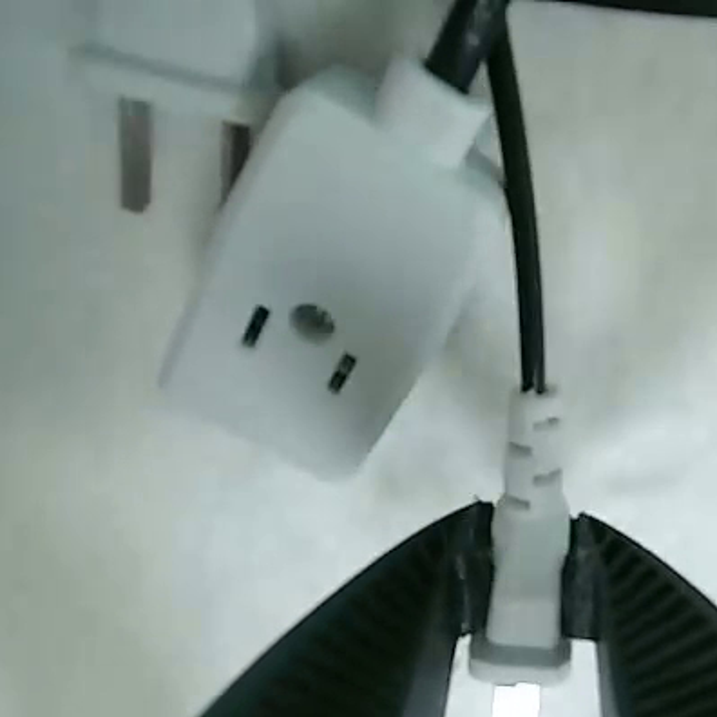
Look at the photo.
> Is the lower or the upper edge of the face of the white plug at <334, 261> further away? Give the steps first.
Normal (right, down, forward): [-0.29, 0.41, -0.87]
Result: Lower.
